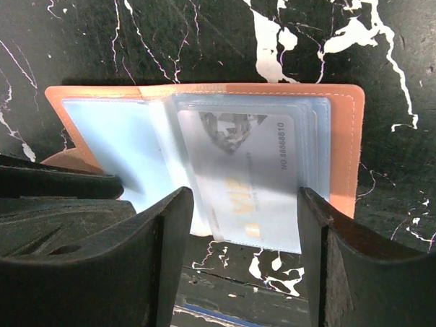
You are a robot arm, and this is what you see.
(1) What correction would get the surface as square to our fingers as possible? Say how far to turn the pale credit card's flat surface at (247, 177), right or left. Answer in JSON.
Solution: {"turn": "right", "degrees": 16}
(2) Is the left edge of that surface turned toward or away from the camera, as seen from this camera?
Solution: away
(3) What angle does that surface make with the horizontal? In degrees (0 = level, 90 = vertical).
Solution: 1°
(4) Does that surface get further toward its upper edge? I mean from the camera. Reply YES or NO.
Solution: NO
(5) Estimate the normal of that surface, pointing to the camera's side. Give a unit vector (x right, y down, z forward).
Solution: x=-0.36, y=0.61, z=-0.71
